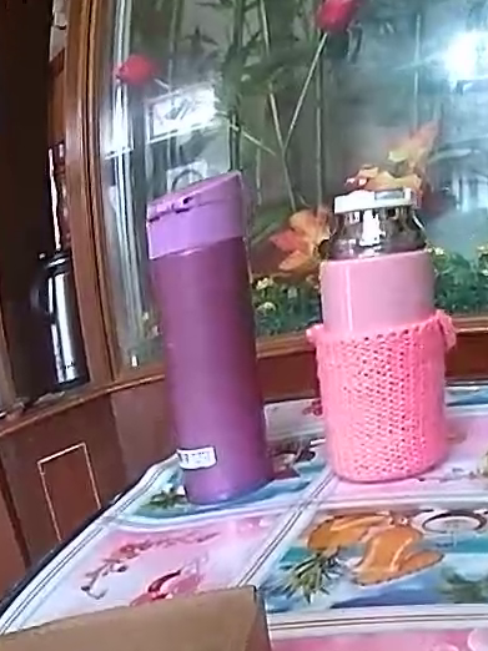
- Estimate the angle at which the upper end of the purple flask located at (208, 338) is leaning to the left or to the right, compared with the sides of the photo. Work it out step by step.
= Ends: upper (198, 179); lower (230, 498)
Result: 6° to the left.
